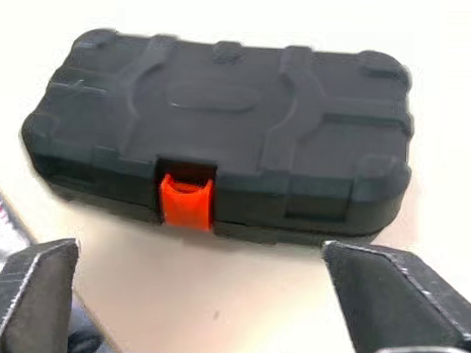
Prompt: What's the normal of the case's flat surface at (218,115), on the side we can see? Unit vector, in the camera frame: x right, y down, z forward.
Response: x=0.02, y=-0.68, z=-0.74

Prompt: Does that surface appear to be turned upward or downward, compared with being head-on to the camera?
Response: Up.

